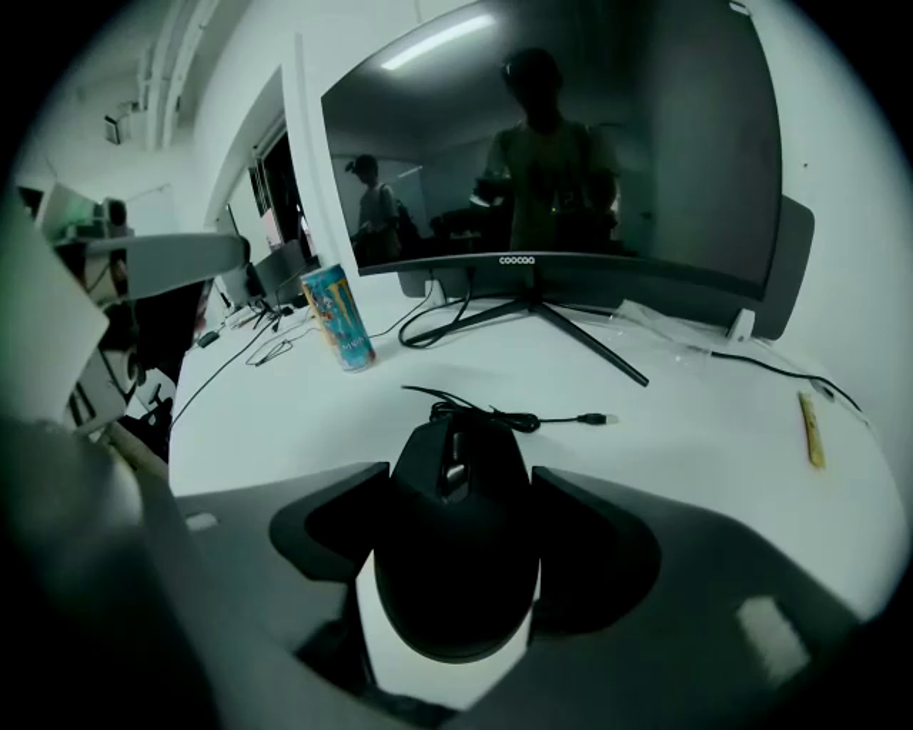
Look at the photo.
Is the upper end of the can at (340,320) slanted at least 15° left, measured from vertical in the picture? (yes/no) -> yes
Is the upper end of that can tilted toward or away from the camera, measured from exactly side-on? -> toward
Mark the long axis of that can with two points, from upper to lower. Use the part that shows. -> (318,269) and (363,368)
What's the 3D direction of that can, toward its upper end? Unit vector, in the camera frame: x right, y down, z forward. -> x=-0.18, y=-0.79, z=-0.58
